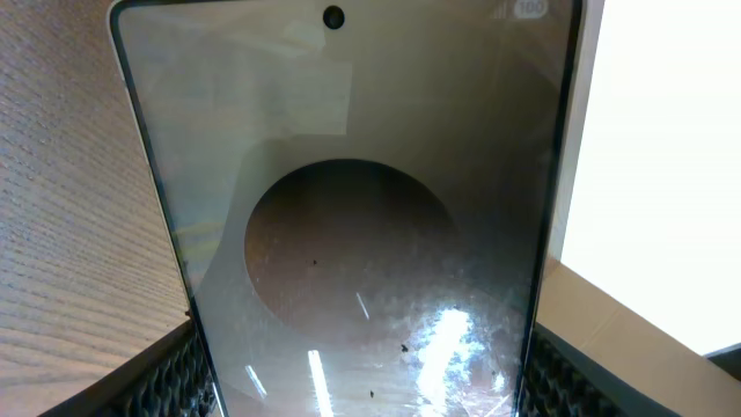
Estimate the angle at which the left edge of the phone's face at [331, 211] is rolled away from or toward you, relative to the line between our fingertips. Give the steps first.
Normal (right, down, forward): [-0.03, 0.38, -0.93]
Line between the fingertips: [1.00, 0.01, -0.01]
Result: 1 degree away from me

